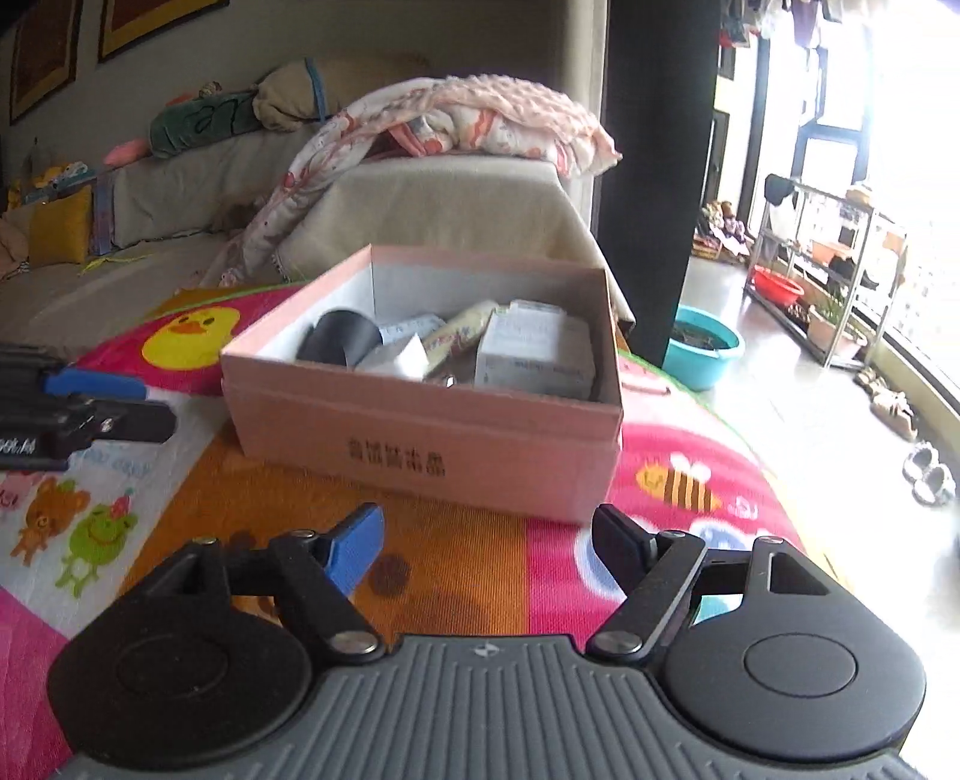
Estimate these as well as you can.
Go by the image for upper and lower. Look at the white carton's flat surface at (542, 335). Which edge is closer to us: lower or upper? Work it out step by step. Normal (right, down, forward): (0.07, -0.81, -0.58)
Result: The lower edge
